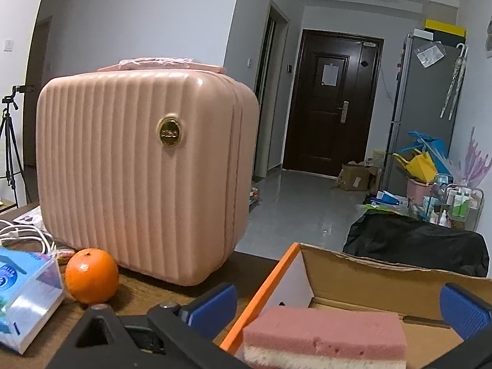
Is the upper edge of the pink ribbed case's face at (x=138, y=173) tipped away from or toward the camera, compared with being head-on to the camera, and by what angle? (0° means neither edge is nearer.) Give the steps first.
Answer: Normal (right, down, forward): x=-0.32, y=0.21, z=-0.92
Result: Toward the camera by 13 deg
